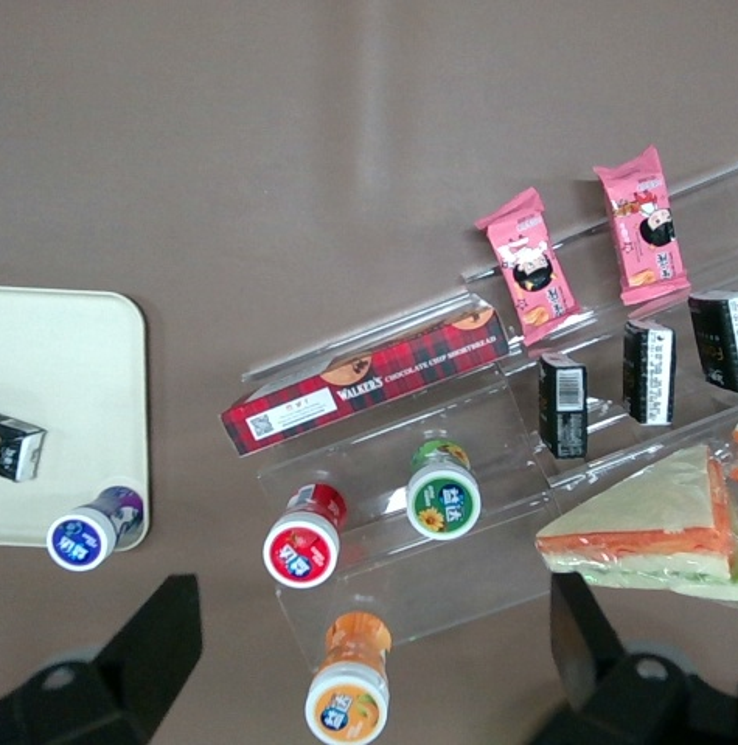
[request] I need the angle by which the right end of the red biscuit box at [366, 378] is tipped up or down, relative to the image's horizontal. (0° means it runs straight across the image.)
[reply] 21 degrees up.
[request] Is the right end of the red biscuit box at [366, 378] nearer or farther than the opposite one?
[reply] Nearer.
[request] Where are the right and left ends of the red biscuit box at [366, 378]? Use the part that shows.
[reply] [501, 326] and [226, 432]
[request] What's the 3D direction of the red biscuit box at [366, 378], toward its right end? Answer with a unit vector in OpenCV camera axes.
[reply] [0.92, -0.36, -0.13]
